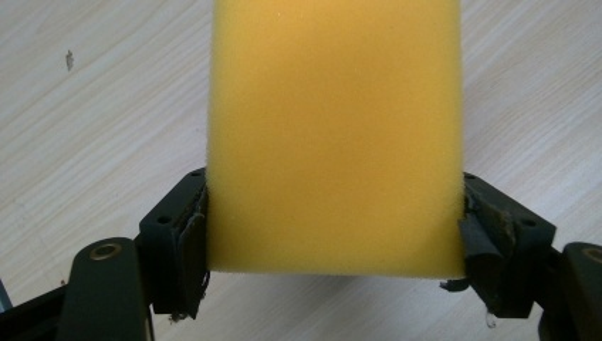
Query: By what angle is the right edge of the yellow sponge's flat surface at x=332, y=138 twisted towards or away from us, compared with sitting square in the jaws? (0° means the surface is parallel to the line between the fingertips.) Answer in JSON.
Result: {"direction": "towards", "degrees": 2}
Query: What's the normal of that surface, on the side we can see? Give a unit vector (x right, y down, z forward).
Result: [-0.03, -0.06, -1.00]
